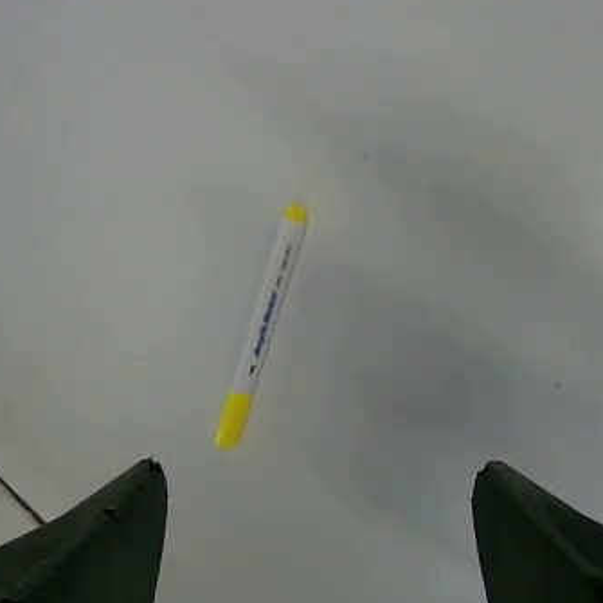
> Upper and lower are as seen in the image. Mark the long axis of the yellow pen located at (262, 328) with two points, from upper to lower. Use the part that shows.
(300, 205) and (223, 449)
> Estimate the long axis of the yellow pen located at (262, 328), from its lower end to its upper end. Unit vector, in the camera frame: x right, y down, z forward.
[0.31, -0.94, -0.14]
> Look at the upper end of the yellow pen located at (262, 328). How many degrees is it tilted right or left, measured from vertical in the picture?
right by 17°
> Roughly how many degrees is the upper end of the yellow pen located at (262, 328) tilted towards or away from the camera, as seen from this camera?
towards by 11°
